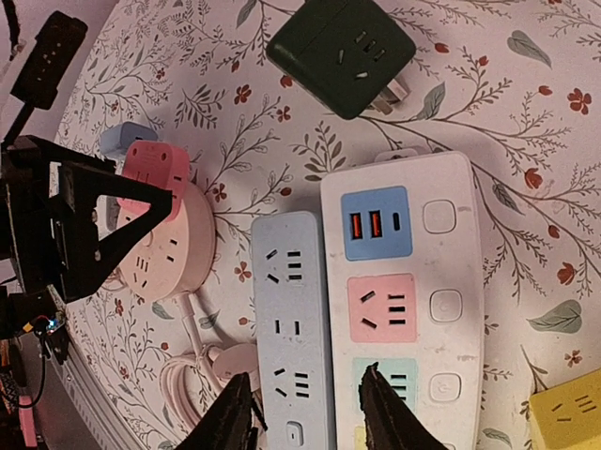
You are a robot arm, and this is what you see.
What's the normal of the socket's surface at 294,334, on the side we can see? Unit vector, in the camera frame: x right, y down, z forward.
(-0.47, -0.06, -0.88)
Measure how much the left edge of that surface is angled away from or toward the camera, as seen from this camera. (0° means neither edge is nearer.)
30° away
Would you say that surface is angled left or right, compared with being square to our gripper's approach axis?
left
